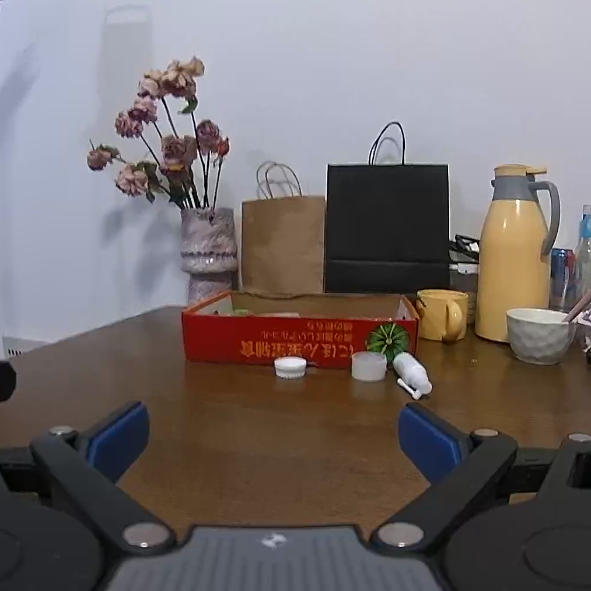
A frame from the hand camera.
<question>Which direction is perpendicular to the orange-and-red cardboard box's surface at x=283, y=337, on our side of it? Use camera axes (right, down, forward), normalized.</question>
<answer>(-0.16, 0.17, -0.97)</answer>
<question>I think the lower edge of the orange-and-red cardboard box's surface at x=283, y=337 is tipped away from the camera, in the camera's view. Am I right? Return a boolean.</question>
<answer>True</answer>
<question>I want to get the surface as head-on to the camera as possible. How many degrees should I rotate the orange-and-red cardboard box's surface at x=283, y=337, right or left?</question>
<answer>Turn it 11 deg right</answer>
